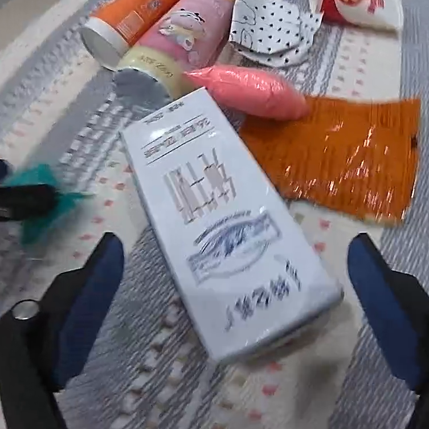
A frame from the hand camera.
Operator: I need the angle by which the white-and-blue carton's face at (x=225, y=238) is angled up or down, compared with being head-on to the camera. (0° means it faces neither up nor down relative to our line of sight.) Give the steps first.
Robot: Normal (right, down, forward): [-0.24, -0.43, -0.87]
Result: 22° up
